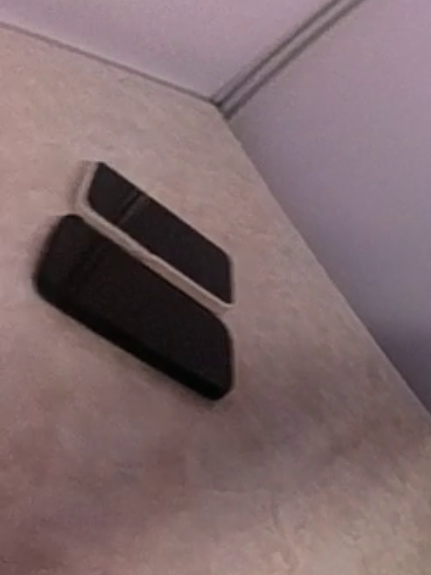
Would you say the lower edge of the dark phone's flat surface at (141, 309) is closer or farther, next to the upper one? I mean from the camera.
Closer.
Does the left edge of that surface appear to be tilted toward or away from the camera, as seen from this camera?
Toward.
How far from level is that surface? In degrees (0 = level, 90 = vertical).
1 degree.
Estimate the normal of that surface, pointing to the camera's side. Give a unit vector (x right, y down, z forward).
(0.64, -0.61, -0.47)
